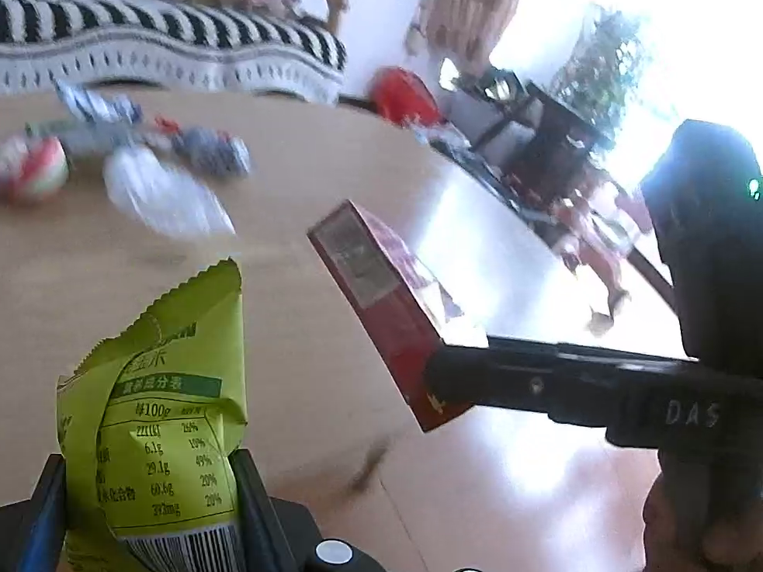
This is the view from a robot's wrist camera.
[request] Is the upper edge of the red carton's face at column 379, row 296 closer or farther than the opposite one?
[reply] Farther.
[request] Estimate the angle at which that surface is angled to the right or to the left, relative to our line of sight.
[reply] 7° left.
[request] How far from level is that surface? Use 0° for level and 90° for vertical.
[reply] 54°.
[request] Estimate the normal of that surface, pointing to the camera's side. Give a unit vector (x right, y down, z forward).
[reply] x=-0.11, y=-0.19, z=-0.97
